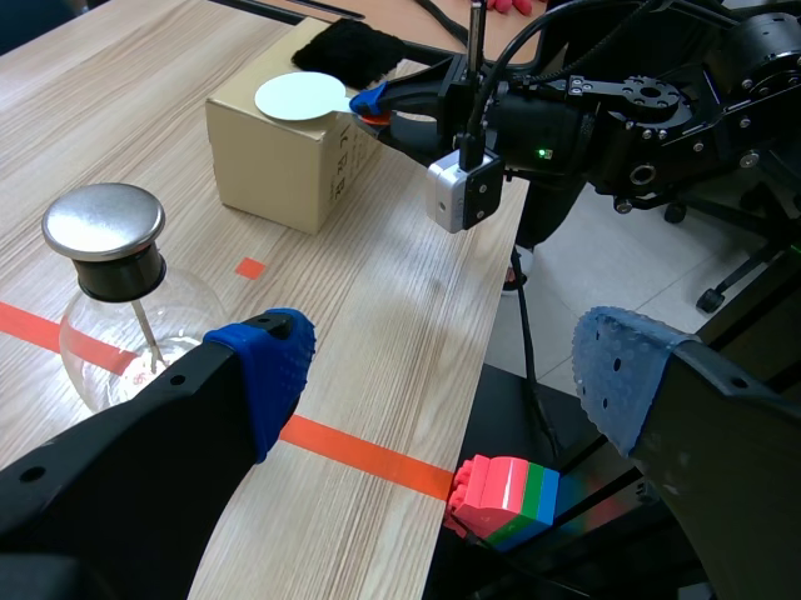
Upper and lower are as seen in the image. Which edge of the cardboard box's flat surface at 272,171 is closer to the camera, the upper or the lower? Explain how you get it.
Normal (right, down, forward): [-0.31, 0.71, -0.63]
Result: upper
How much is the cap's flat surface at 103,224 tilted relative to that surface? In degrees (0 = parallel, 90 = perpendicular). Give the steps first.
Normal (right, down, forward): [0.18, -0.61, -0.77]
Other normal: [-0.31, 0.71, -0.63]
Result: 90°
